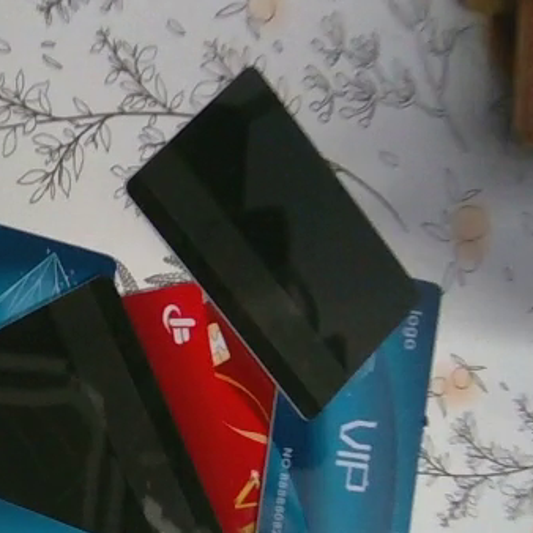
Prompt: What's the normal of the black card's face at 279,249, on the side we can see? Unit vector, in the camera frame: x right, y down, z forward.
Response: [0.65, -0.11, -0.75]

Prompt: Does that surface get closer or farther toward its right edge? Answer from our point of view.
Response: farther

